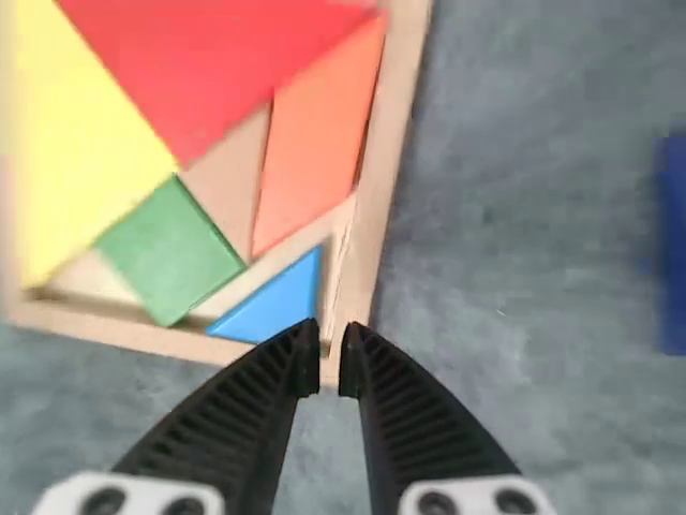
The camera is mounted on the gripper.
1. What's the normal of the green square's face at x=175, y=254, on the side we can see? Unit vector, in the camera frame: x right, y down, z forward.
x=-0.15, y=0.22, z=-0.96
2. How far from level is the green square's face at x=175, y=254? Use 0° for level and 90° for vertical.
4 deg
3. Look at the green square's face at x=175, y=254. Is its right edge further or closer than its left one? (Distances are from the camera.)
closer
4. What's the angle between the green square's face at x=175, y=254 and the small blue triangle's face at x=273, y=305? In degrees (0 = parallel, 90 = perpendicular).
5 deg
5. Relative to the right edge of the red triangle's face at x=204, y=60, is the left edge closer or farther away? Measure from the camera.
farther away
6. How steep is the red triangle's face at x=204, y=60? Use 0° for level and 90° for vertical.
2 deg
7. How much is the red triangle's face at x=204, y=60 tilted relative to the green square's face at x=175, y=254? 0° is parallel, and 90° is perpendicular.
2 deg
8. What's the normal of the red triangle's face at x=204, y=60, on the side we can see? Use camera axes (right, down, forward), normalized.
x=-0.14, y=0.26, z=-0.95
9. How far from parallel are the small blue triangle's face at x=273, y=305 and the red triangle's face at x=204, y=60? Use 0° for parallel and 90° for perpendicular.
3 deg
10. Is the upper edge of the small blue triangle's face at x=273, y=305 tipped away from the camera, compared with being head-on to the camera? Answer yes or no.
no
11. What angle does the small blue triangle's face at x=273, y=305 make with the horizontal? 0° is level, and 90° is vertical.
1 deg
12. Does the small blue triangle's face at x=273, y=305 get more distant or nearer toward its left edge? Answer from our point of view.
more distant
